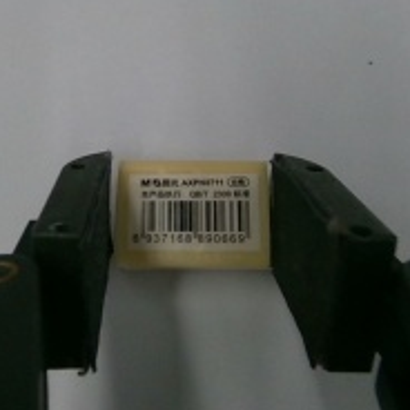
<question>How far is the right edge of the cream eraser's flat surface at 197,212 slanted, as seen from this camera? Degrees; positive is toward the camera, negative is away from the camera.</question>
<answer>-2</answer>
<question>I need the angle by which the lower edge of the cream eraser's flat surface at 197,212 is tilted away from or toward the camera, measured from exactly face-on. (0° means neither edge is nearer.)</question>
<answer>toward the camera by 6°</answer>
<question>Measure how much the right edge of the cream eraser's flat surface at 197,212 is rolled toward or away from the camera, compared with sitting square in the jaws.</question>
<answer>toward the camera by 5°</answer>
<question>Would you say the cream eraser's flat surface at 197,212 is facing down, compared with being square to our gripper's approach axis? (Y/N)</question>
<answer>N</answer>
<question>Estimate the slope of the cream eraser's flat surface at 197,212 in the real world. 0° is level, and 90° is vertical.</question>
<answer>3°</answer>
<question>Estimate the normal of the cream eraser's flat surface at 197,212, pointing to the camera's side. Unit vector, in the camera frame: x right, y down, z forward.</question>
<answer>(0.05, -0.12, -0.99)</answer>
